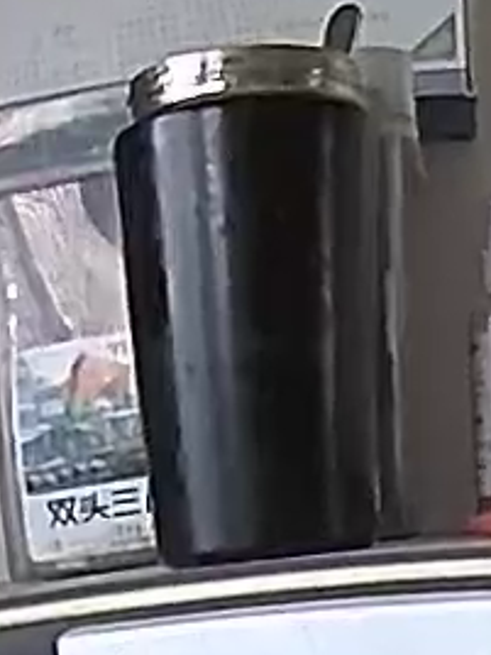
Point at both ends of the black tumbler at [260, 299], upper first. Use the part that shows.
[258, 45] and [268, 558]
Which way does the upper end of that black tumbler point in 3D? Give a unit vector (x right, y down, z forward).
(-0.05, -0.99, 0.10)
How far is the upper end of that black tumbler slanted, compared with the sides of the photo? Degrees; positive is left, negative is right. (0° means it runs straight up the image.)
1
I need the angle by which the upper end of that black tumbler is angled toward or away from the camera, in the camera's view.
7 deg away from the camera
